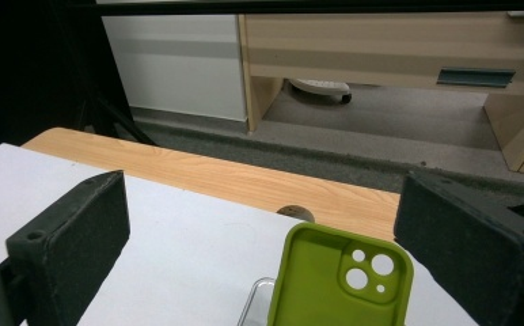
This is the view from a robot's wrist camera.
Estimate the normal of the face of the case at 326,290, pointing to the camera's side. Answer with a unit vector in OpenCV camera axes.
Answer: [-0.22, -0.15, -0.97]
